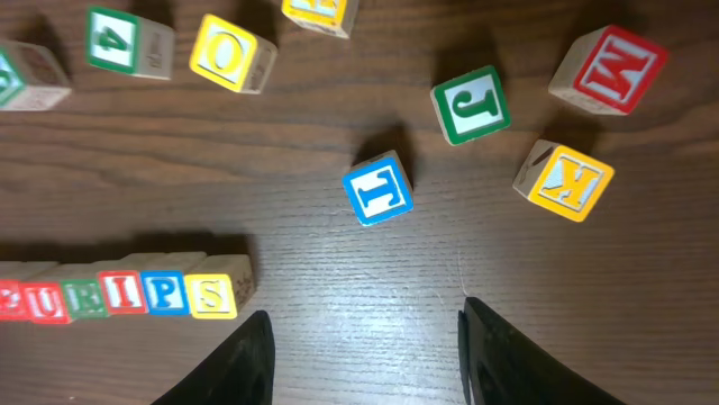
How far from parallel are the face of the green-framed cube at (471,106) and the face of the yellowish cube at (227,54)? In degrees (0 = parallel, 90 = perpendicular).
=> 1 degree
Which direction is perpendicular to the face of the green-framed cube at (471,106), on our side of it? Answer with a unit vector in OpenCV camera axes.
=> [-0.14, 0.25, -0.96]
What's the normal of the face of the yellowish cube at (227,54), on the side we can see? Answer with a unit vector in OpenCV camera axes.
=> [-0.13, 0.27, -0.95]
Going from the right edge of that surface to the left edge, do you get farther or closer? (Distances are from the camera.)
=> Farther
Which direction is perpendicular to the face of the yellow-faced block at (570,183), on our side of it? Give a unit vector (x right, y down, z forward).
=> [-0.14, 0.25, -0.96]
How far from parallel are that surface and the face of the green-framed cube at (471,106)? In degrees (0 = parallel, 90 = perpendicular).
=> 0 degrees
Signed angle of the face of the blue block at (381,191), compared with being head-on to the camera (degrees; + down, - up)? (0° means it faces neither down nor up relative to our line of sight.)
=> 13
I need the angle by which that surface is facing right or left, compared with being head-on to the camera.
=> 5 degrees left
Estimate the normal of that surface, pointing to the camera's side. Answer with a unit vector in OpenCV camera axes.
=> [-0.14, 0.25, -0.96]
